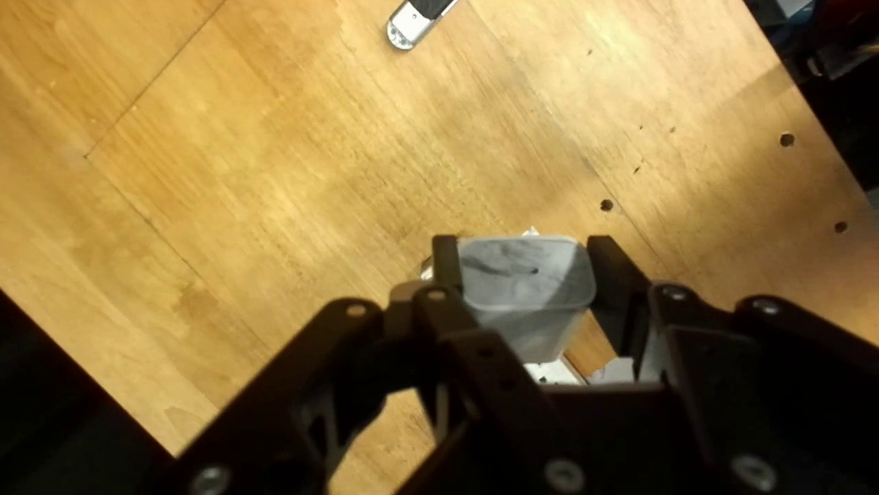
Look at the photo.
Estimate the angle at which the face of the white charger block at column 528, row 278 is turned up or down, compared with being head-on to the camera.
Up by 24 degrees.
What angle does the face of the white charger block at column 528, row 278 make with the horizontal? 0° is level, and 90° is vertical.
41 degrees.
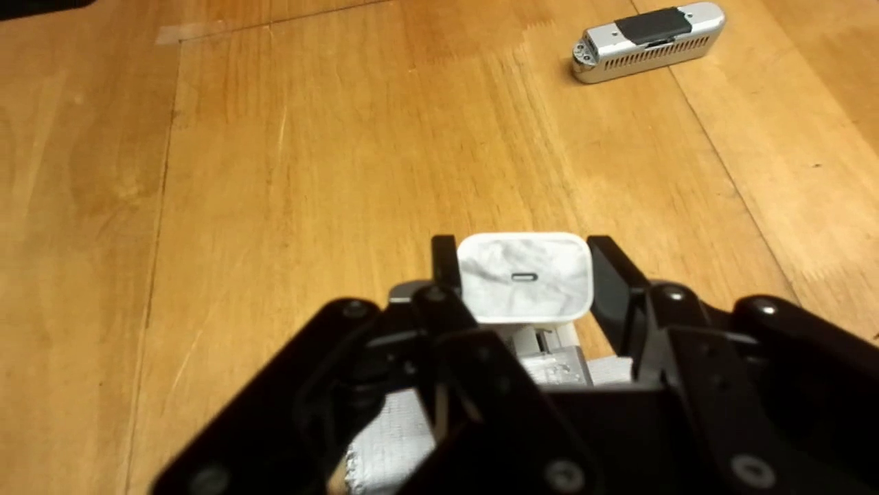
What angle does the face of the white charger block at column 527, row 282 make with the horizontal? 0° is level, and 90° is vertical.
13 degrees.
